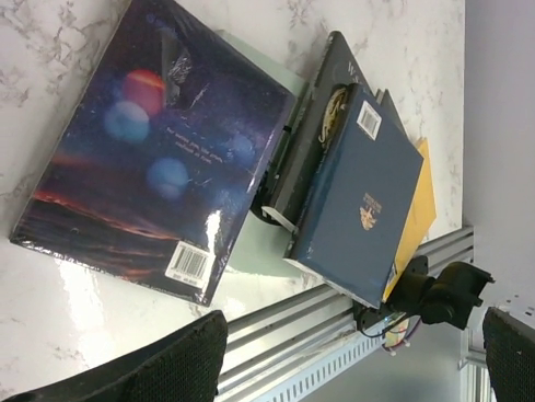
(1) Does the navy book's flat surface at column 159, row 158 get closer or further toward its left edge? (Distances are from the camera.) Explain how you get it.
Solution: Normal (right, down, forward): (0.49, -0.01, -0.87)
Result: closer
